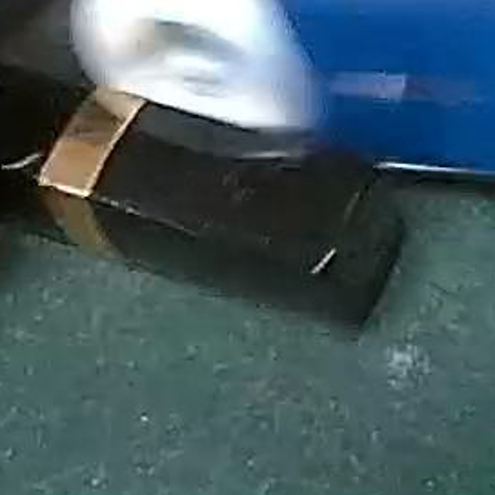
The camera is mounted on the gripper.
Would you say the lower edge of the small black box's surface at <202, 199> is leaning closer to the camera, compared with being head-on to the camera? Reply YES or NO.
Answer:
YES
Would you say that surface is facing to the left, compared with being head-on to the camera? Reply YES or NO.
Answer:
YES
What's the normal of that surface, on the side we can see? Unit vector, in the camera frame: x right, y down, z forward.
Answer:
(-0.26, -0.45, -0.85)
